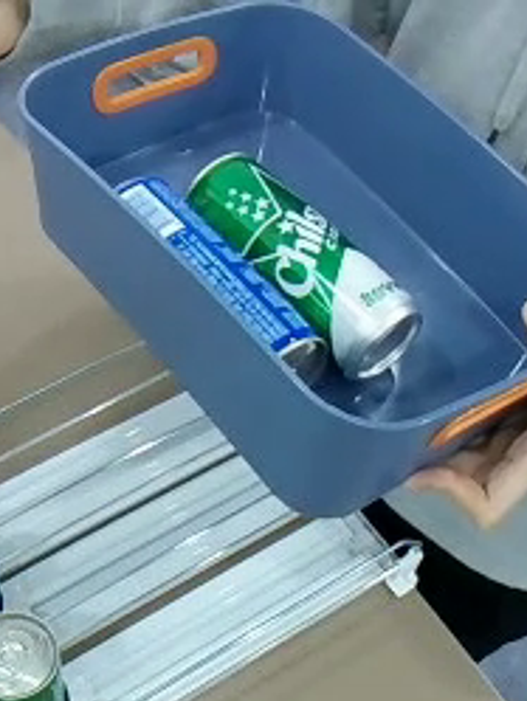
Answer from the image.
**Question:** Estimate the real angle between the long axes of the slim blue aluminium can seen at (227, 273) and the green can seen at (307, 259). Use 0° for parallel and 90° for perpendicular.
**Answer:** 1°.

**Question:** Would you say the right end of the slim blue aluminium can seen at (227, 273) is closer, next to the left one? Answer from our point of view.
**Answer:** Yes.

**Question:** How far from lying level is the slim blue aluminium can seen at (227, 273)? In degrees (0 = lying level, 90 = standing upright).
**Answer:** 4°.

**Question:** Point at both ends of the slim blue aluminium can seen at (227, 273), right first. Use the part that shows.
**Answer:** (324, 371) and (127, 179)

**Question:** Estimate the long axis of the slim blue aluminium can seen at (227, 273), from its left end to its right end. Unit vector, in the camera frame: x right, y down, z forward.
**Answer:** [0.64, 0.67, -0.36]

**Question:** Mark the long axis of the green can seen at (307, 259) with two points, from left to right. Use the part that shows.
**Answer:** (206, 168) and (404, 354)

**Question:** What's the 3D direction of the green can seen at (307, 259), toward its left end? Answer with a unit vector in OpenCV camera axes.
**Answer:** [-0.64, -0.67, 0.38]

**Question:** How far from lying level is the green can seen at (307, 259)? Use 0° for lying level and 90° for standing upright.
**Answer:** 3°.

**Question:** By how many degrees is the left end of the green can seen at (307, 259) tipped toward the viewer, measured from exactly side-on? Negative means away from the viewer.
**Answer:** -25

